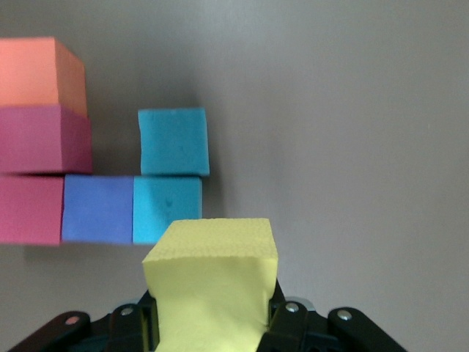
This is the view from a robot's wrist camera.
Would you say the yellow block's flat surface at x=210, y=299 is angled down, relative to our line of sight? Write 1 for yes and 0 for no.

1

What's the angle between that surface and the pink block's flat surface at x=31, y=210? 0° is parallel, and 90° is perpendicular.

11 degrees

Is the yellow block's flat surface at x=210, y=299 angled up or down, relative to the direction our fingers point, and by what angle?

2 degrees down

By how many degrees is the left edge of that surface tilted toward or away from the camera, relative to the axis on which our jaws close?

2 degrees away from the camera

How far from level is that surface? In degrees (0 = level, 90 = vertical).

10 degrees

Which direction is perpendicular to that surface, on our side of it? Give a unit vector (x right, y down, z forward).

(-0.02, 0.14, -0.99)

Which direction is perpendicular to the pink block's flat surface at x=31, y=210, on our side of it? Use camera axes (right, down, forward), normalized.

(0.02, -0.04, -1.00)

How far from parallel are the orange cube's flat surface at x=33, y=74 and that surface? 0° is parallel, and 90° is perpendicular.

2 degrees

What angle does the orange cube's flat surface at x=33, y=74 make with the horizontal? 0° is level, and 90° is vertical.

0 degrees

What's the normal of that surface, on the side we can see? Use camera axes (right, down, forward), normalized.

(0.05, -0.02, -1.00)

